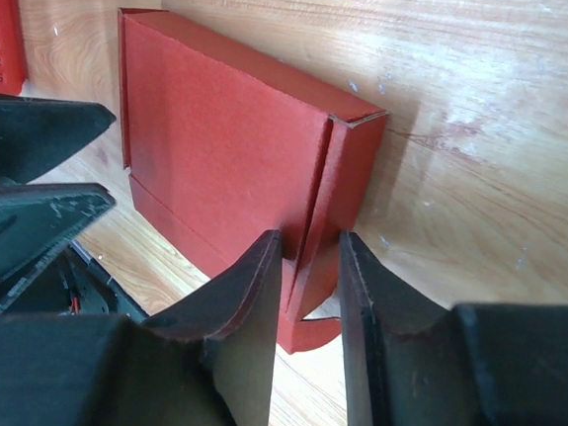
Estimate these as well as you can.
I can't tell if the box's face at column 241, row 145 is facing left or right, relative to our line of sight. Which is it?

Left.

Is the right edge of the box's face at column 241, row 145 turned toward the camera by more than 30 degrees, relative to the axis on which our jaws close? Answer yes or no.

Yes.

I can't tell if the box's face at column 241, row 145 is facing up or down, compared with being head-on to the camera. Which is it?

Down.

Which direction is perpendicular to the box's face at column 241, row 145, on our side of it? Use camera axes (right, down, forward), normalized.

x=-0.70, y=0.31, z=-0.64

